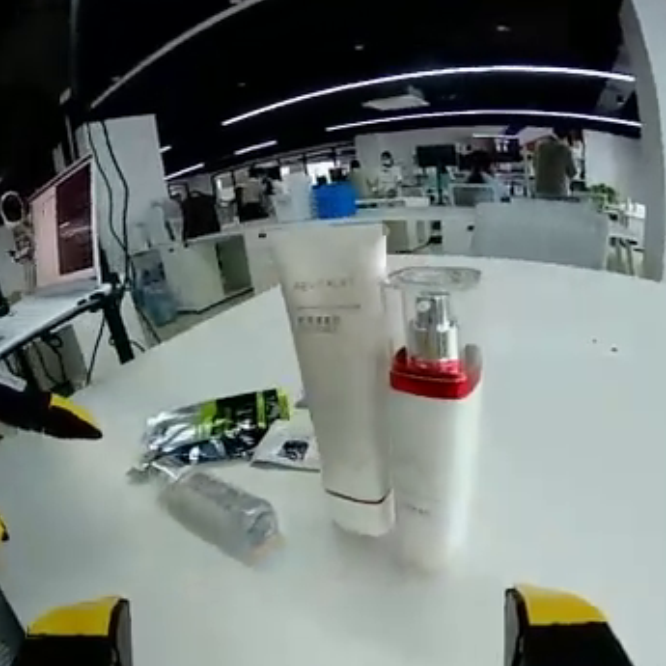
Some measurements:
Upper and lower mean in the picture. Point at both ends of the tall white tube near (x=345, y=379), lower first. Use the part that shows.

(x=361, y=537) and (x=325, y=221)

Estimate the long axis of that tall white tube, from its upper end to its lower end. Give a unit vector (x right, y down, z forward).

(0.12, 0.96, 0.27)

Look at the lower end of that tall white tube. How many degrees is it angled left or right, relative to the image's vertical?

6° right

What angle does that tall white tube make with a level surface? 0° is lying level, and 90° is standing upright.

86°

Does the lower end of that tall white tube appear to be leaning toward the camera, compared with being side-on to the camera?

nope

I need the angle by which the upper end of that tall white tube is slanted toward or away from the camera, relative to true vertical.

4° away

